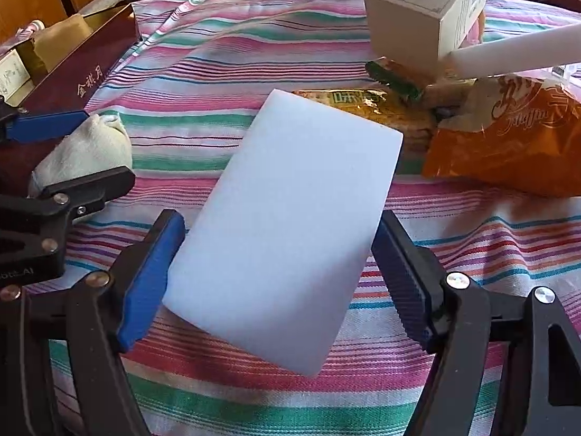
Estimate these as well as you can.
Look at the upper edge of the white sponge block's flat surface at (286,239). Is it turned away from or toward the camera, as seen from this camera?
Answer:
Away from the camera.
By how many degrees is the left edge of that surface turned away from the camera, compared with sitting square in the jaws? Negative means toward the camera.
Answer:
2
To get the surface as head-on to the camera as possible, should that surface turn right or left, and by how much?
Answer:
Turn it right by 1 degree.
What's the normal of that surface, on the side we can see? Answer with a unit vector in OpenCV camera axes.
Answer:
[0.00, -0.29, -0.96]
